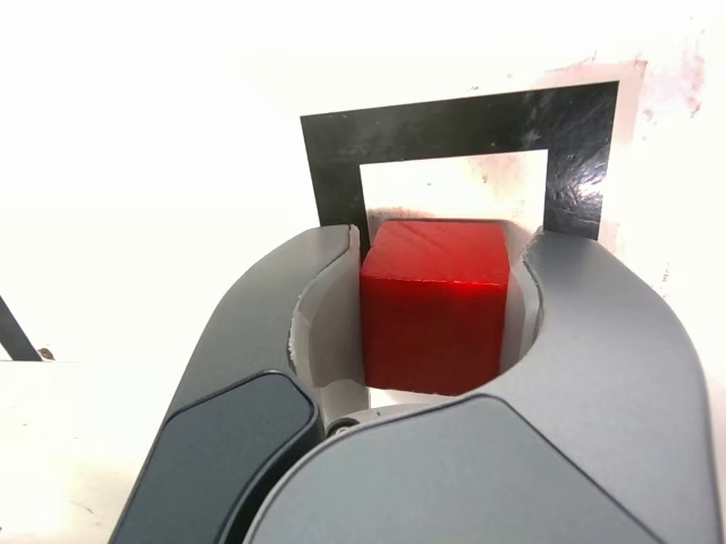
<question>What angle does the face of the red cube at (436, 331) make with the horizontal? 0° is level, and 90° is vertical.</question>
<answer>6°</answer>
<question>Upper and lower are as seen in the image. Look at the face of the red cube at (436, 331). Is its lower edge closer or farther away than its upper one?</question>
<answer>farther away</answer>
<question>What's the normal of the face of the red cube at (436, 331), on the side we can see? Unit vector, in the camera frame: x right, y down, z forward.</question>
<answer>(-0.23, 0.40, -0.89)</answer>
